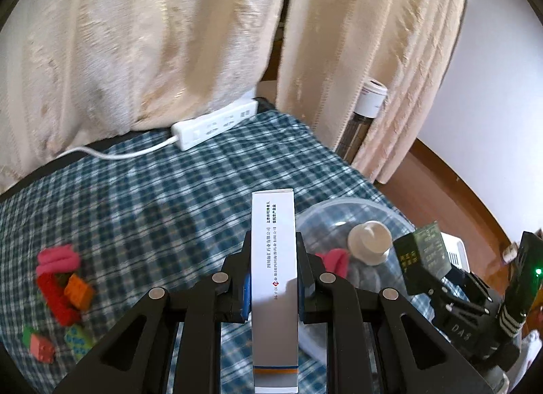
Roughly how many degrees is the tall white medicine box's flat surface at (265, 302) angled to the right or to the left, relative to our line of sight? left by 3 degrees
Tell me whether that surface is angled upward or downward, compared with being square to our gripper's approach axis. up
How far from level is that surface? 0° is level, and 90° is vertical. 23 degrees
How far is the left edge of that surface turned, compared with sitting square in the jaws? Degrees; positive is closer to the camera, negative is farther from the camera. -2
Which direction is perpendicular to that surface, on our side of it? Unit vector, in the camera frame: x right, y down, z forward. x=-0.02, y=-0.32, z=-0.95
